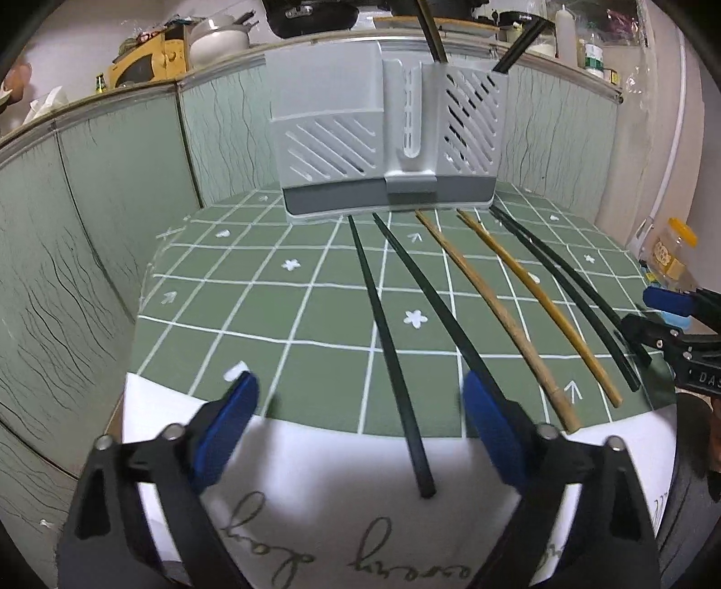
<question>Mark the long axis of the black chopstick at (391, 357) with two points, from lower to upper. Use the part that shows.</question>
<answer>(429, 498) and (349, 215)</answer>
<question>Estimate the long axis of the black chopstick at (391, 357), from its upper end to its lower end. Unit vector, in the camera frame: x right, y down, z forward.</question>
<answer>(0.16, 0.65, -0.74)</answer>
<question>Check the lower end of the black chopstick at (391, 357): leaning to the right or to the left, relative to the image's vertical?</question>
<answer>to the right</answer>
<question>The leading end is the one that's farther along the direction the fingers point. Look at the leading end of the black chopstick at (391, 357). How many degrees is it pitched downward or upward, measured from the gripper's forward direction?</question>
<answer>upward by 27°</answer>
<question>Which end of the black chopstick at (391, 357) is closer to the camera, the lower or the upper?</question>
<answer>the lower end</answer>
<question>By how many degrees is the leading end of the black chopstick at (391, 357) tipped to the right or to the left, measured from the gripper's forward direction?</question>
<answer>to the left by 10°</answer>
